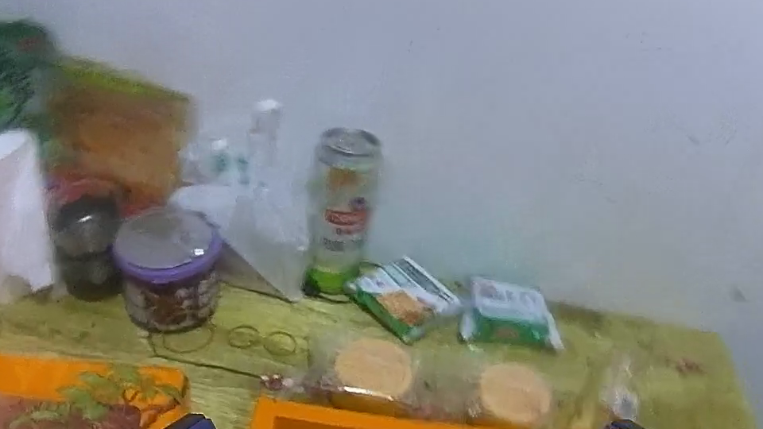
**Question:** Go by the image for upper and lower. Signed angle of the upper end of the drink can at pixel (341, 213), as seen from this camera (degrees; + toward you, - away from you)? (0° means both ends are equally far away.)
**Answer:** 28

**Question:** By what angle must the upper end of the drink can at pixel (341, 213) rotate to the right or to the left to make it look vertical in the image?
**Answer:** turn it left by 7 degrees

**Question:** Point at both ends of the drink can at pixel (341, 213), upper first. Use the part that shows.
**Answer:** (353, 128) and (331, 297)

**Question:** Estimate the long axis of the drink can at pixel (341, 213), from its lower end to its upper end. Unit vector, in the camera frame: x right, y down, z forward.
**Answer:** [0.14, -0.88, -0.45]

